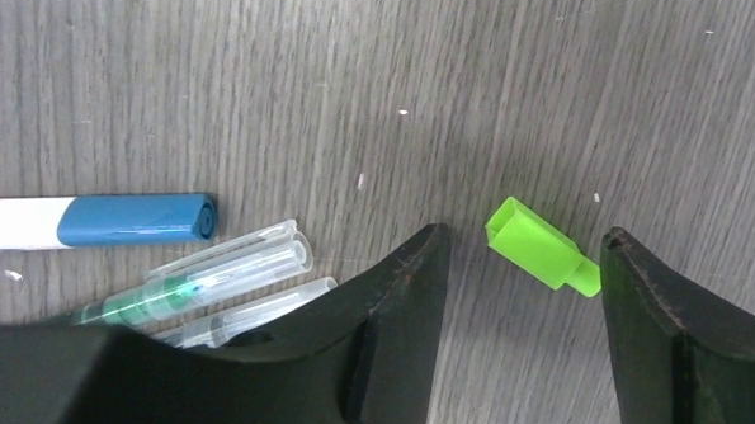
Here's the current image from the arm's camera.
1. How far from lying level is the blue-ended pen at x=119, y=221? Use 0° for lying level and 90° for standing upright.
3°.
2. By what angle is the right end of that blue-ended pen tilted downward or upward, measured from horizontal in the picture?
3° up.
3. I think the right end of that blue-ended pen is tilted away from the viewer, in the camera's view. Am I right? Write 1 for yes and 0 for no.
0
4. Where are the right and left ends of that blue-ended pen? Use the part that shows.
x=216, y=217 and x=0, y=226
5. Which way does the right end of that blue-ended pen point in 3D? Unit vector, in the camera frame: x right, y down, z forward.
x=0.99, y=-0.04, z=-0.10
